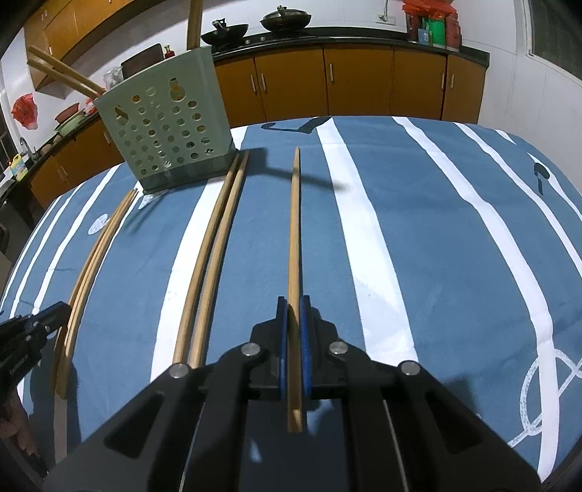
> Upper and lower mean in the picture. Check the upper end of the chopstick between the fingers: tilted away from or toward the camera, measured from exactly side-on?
Away from the camera.
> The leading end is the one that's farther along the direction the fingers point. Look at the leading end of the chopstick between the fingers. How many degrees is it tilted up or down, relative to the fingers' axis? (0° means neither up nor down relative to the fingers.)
Up by 35°.
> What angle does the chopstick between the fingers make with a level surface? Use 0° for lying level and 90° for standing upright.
1°.
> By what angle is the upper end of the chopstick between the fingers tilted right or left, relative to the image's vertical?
Right by 1°.
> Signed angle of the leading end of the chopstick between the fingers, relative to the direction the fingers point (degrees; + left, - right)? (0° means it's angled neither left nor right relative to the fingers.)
-1
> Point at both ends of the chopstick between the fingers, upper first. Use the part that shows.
(295,147) and (292,432)
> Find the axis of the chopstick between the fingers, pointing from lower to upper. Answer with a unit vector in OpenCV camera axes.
[0.02, -0.76, 0.65]
